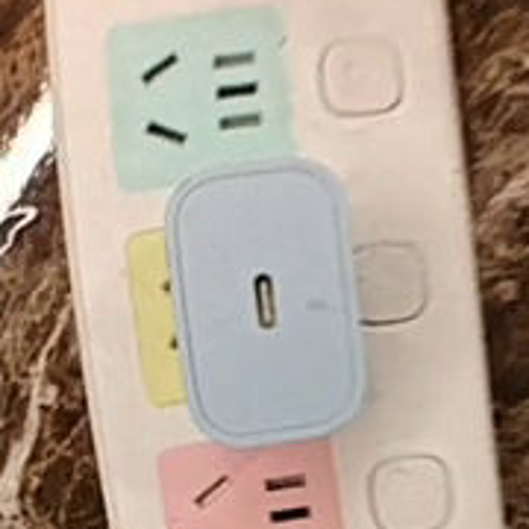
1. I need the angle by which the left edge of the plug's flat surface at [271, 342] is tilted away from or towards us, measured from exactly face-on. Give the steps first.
Normal (right, down, forward): x=0.03, y=-0.05, z=-1.00
Result: Towards by 2°
